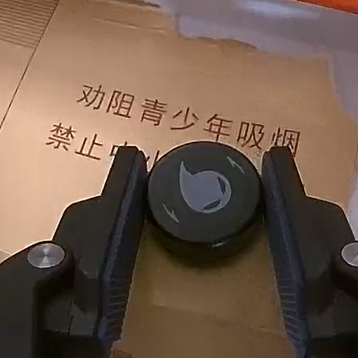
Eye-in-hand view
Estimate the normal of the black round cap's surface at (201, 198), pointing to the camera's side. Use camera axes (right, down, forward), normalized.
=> x=-0.07, y=-0.28, z=-0.96
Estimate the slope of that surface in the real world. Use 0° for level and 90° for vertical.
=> 2 degrees
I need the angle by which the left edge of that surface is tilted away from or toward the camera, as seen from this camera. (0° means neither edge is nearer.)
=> away by 2 degrees
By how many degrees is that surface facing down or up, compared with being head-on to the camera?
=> up by 14 degrees
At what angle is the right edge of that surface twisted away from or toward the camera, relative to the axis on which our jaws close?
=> toward by 1 degree
